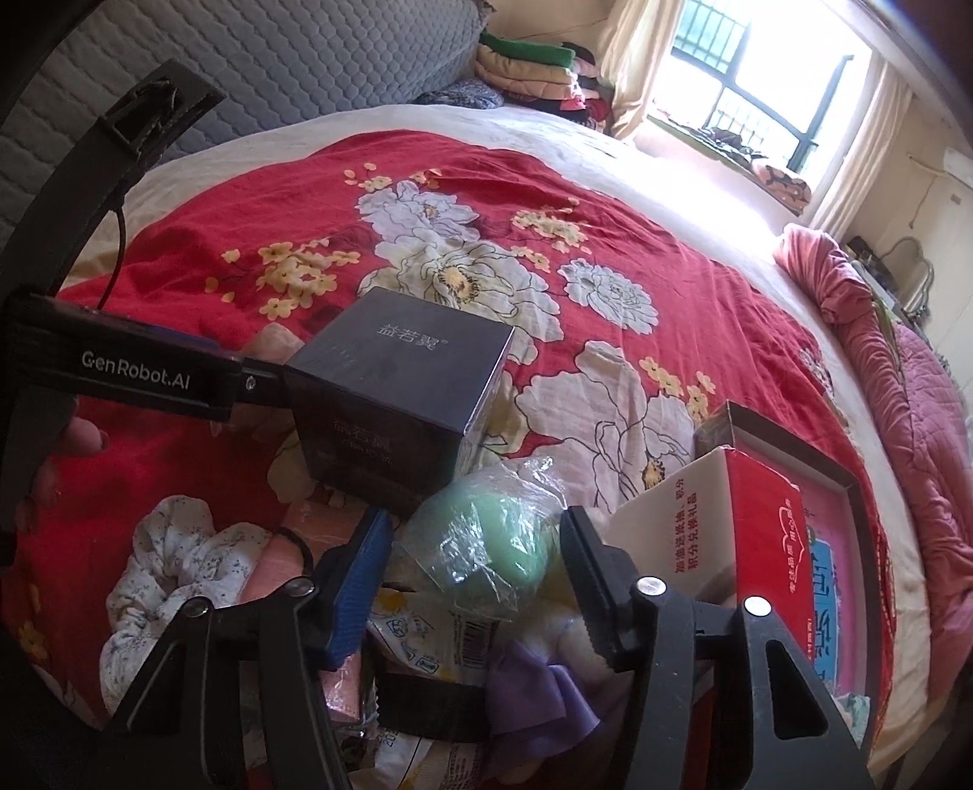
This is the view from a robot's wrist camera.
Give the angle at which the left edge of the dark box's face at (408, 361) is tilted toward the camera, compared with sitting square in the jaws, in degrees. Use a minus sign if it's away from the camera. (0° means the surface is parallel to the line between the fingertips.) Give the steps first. Normal (right, down, forward): (0.18, -0.71, -0.68)
Line between the fingertips: (1.00, 0.00, 0.02)
Result: 10
